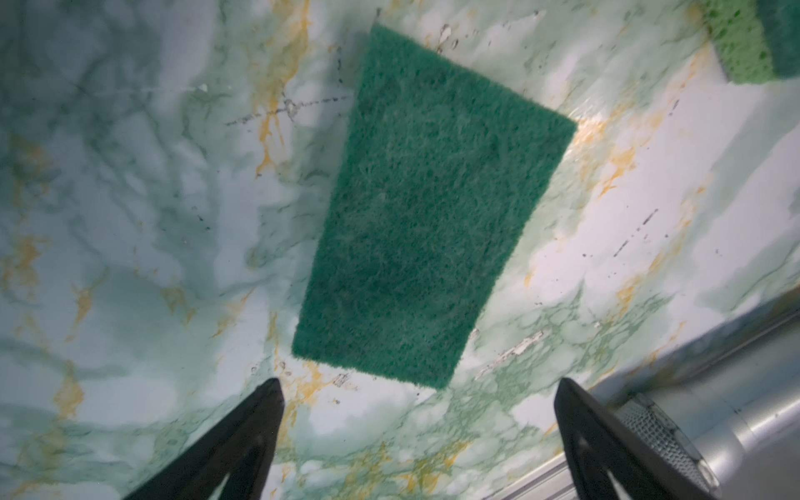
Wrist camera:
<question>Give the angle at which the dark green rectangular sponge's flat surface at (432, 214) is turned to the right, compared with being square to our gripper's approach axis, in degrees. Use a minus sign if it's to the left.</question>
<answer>4</answer>
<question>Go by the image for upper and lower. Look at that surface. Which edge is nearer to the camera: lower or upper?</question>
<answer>Upper</answer>
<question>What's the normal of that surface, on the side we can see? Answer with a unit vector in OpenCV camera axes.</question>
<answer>[0.03, 0.44, -0.90]</answer>
